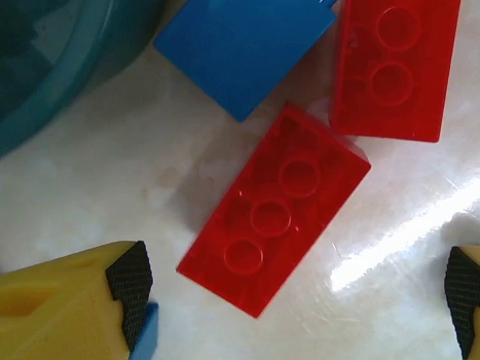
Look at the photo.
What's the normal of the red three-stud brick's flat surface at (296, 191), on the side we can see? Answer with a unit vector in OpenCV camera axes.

(-0.14, 0.36, -0.92)

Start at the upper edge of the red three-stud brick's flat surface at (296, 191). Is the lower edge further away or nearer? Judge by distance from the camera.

further away

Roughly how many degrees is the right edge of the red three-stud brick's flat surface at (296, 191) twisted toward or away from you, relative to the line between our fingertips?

0°

